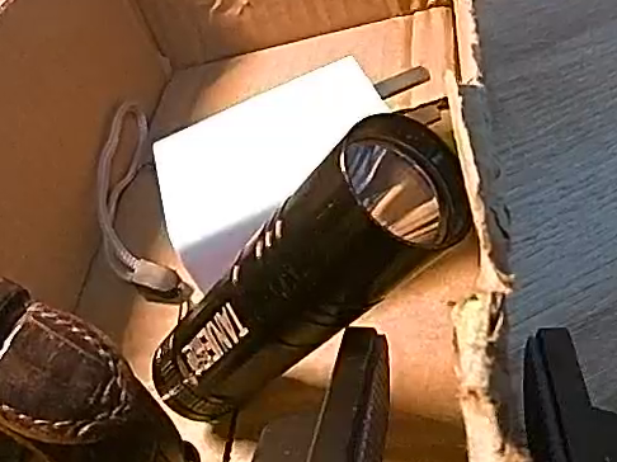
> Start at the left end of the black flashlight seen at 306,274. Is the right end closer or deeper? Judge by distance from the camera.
Closer
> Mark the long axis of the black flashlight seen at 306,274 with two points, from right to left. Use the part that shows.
446,144 and 167,403
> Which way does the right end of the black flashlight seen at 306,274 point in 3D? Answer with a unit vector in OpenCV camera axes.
[0.50, -0.50, -0.71]
